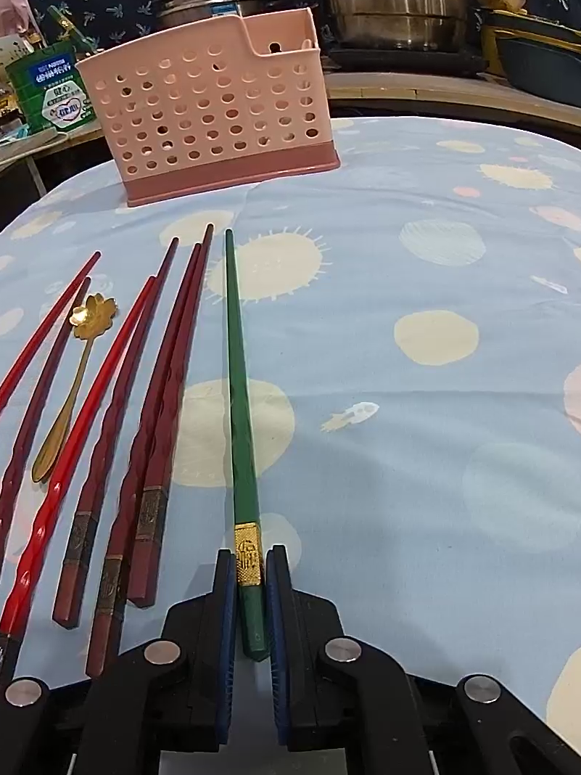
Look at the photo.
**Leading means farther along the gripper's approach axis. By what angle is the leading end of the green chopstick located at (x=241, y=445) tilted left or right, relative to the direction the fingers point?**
Left by 4 degrees

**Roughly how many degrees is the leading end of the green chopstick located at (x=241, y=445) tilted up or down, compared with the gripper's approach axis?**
Up by 37 degrees

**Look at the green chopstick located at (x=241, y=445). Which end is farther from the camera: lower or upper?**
The upper end

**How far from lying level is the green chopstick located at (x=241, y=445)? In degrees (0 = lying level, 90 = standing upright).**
1 degree

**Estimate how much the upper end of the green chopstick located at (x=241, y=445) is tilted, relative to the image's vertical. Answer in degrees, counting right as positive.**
-3

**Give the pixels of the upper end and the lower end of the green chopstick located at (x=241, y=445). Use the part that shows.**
(x=229, y=229) and (x=255, y=661)

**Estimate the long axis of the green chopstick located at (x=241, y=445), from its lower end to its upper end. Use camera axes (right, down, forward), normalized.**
x=-0.12, y=-0.68, z=0.72

